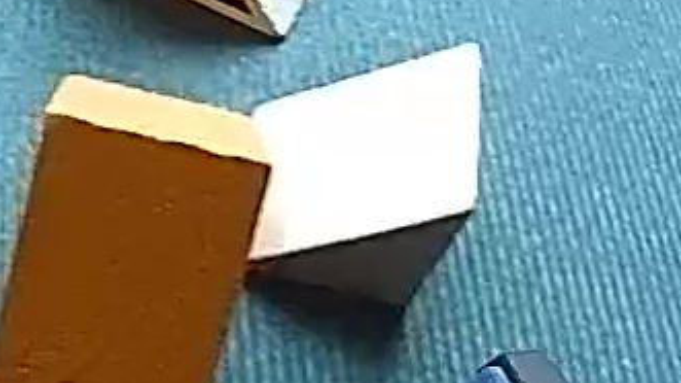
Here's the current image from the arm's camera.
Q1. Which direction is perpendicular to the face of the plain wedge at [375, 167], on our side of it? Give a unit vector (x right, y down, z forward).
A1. [-0.45, -0.52, -0.73]

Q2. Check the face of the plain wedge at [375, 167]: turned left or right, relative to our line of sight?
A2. left

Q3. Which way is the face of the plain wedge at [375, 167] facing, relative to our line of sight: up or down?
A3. up

